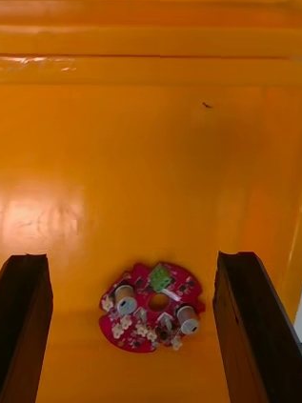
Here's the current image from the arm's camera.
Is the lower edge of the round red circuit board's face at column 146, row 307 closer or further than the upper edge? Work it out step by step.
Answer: Normal (right, down, forward): x=0.24, y=0.49, z=-0.84
Result: further
